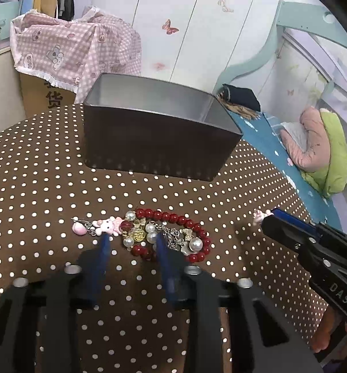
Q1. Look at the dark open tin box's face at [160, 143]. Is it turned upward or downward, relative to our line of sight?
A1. down

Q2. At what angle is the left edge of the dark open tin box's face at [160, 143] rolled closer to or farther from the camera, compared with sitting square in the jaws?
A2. 0°

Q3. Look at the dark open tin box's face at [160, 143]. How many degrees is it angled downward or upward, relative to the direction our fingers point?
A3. 39° down

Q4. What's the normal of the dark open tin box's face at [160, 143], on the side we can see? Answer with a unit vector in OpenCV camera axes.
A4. (0.12, 0.80, -0.59)

